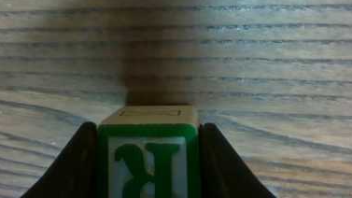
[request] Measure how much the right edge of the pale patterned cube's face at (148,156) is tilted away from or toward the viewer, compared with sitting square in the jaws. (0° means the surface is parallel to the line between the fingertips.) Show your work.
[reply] Normal (right, down, forward): x=-0.02, y=0.18, z=-0.98
Line between the fingertips: x=1.00, y=0.00, z=0.05
Result: 4° toward
